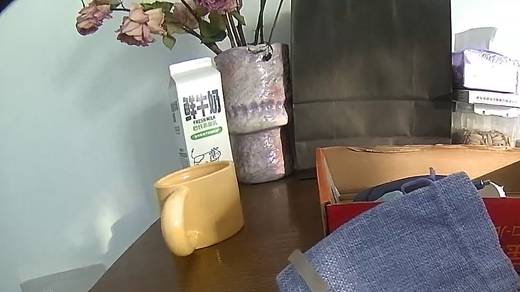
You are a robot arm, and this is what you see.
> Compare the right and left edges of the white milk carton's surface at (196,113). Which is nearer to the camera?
left
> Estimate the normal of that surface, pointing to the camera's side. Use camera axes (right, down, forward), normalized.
(0.42, 0.03, -0.91)
